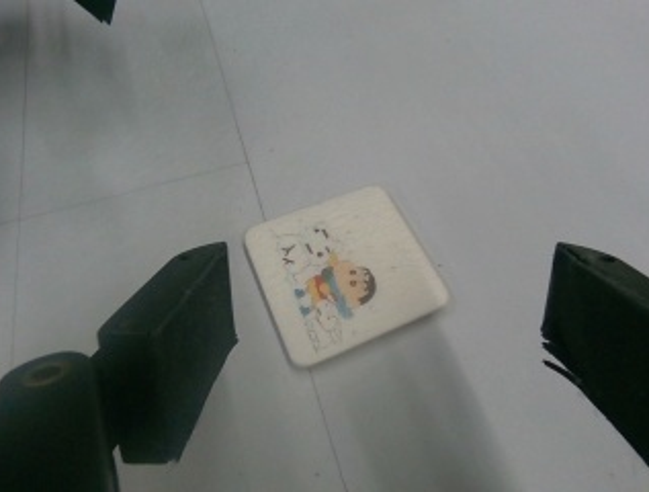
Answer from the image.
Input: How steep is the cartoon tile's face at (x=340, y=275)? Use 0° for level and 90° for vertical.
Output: 3°
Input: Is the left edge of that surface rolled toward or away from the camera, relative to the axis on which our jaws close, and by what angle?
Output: 3° away
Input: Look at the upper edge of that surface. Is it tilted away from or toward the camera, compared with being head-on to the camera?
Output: Away
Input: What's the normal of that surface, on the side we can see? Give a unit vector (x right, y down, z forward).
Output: [-0.09, -0.52, -0.85]
